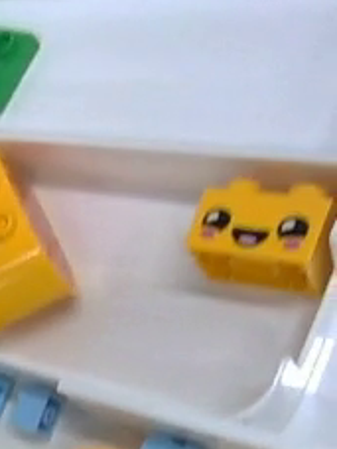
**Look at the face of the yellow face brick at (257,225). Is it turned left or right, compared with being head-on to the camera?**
Left.

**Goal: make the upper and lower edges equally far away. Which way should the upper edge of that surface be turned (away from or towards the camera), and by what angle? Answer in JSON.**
{"turn": "towards", "degrees": 22}

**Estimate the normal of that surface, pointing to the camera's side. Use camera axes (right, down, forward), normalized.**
x=-0.25, y=-0.36, z=-0.90

